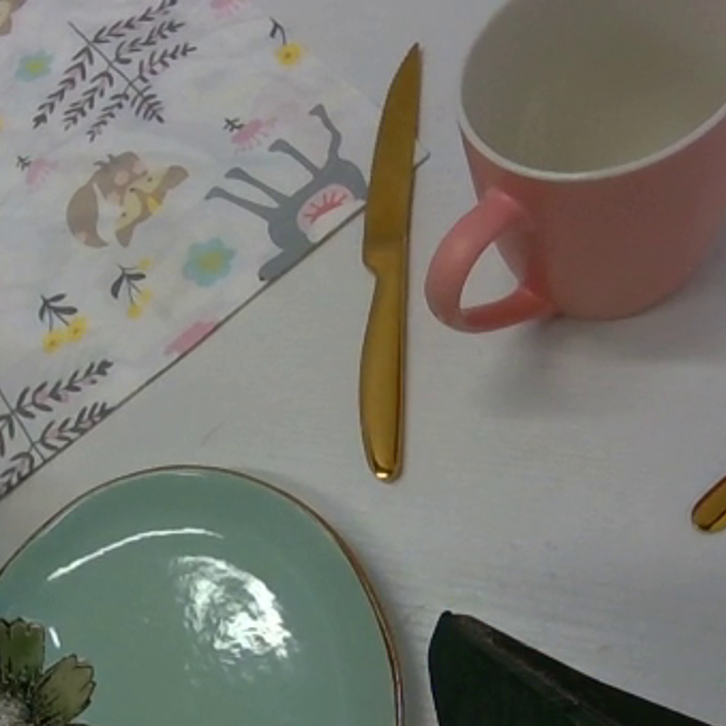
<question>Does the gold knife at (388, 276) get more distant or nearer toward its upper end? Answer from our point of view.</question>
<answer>more distant</answer>
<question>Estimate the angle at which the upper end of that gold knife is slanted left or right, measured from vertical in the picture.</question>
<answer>2 degrees right</answer>
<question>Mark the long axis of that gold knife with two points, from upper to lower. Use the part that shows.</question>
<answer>(397, 47) and (379, 480)</answer>
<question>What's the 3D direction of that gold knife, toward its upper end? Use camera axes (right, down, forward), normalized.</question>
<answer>[0.03, -0.88, 0.48]</answer>
